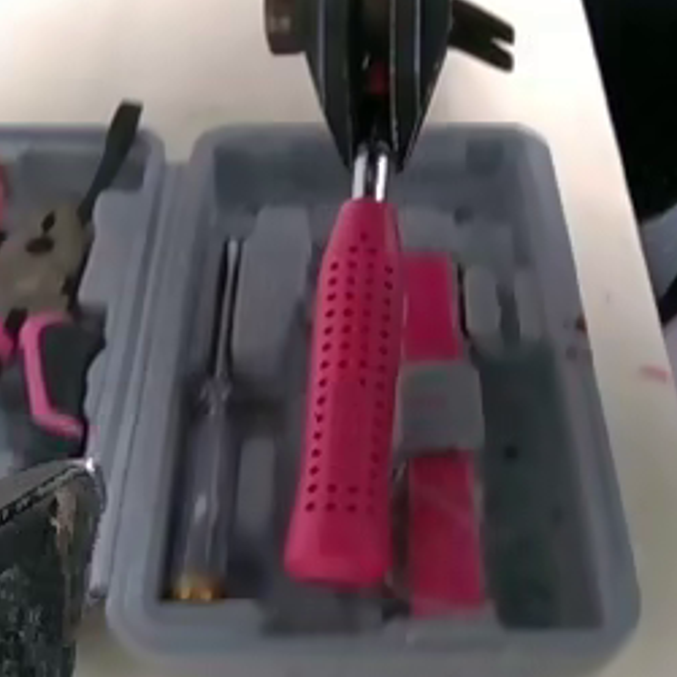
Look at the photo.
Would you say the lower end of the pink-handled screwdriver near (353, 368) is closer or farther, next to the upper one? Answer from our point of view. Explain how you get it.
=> Ends: lower (336, 585); upper (370, 149)
Axis, upper to lower (right, down, forward): x=-0.07, y=0.84, z=-0.55
Result: Closer
